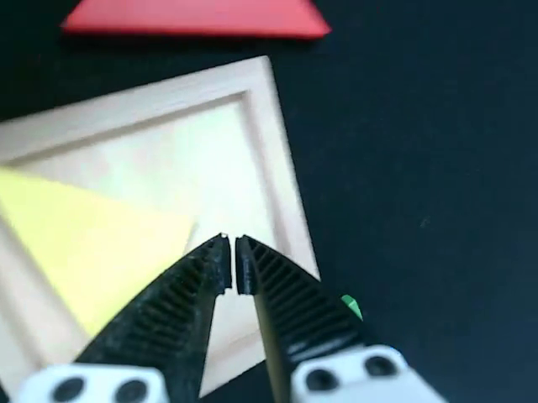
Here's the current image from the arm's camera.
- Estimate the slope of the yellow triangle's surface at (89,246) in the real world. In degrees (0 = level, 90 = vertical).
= 3 degrees
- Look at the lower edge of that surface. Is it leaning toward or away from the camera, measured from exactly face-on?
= Away
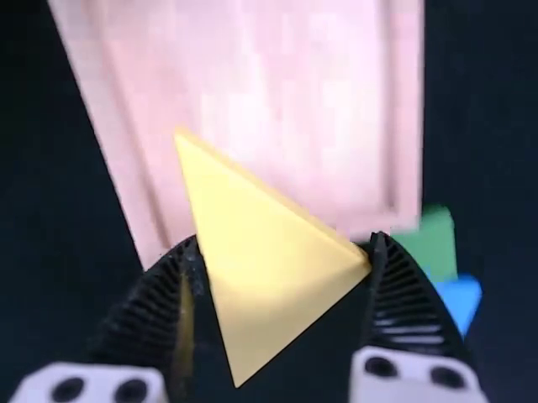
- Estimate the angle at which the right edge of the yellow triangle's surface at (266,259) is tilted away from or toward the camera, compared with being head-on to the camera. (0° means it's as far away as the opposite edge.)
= 0 degrees
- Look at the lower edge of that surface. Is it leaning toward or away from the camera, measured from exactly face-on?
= Away
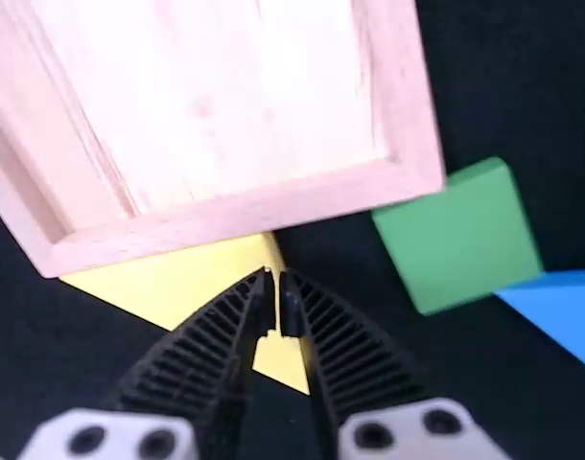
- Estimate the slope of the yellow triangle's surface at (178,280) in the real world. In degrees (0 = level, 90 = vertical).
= 1 degree
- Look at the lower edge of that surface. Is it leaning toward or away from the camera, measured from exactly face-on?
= Away
